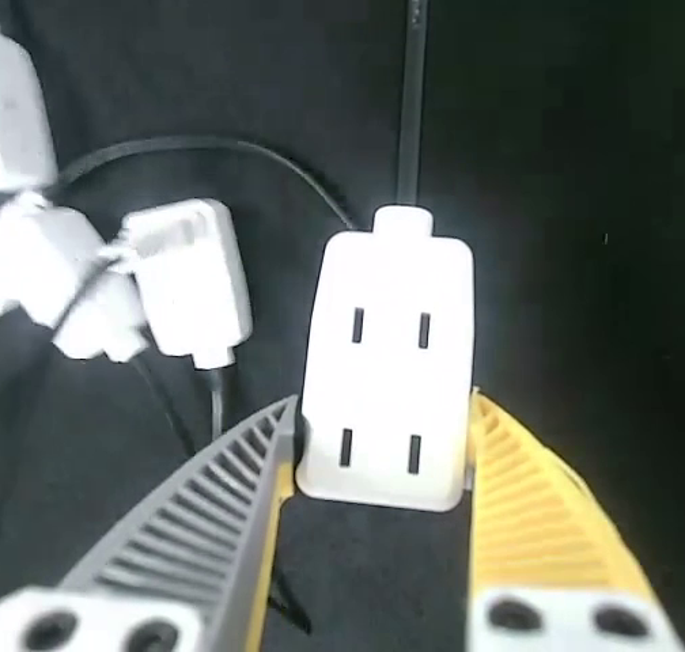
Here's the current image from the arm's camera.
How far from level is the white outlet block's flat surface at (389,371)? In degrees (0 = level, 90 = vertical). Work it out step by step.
Normal (right, down, forward): (-0.05, -0.22, -0.97)
Up: (-0.10, 0.18, -0.98)
Result: 23°
